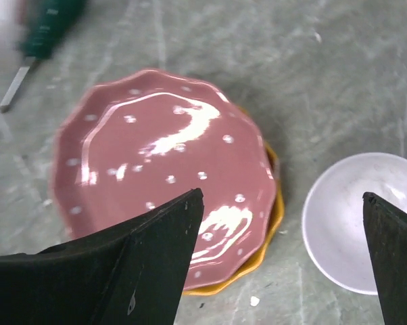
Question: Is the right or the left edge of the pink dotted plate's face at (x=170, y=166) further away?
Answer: left

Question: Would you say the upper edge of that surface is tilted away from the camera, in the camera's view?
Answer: no

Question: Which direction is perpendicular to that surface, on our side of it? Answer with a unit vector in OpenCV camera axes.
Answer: [-0.32, 0.16, -0.93]

